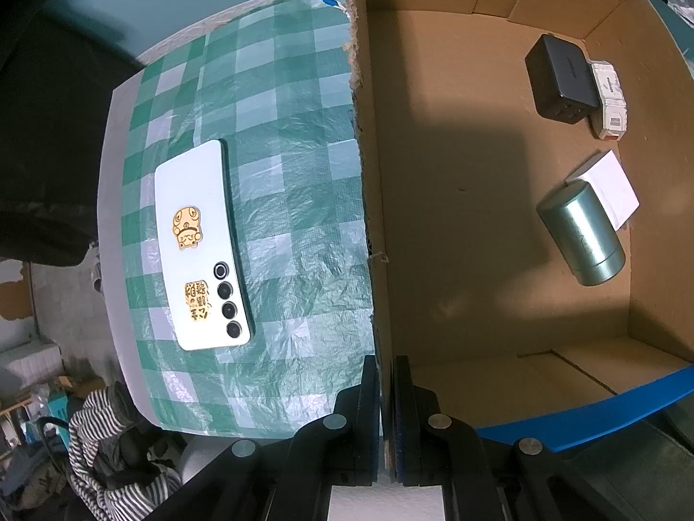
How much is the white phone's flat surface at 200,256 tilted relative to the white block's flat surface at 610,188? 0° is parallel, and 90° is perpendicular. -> 1 degree
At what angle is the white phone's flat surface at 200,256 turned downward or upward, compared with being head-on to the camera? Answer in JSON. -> {"direction": "down", "degrees": 1}
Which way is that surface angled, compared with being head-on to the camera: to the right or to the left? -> left
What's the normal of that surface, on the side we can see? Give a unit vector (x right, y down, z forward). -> [-0.12, 0.03, -0.99]
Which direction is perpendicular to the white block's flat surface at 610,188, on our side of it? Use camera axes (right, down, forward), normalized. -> [-0.13, 0.01, -0.99]
